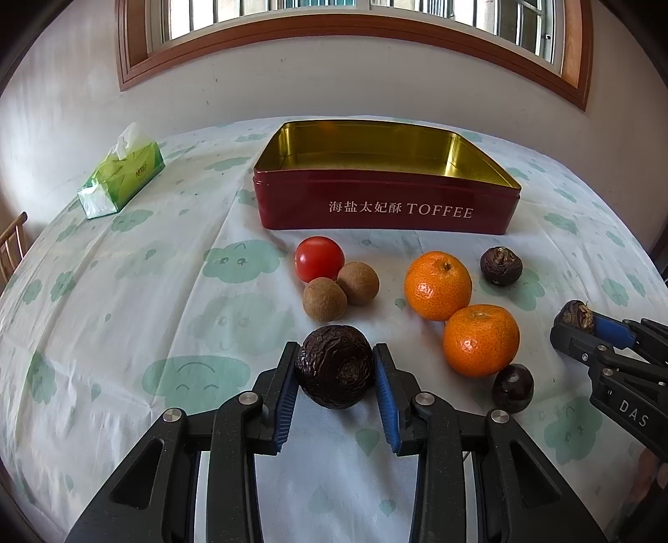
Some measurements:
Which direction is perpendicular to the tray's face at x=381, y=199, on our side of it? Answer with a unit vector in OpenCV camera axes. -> [0.01, 0.69, -0.72]
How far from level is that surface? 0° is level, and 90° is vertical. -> 87 degrees
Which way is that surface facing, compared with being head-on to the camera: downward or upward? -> downward
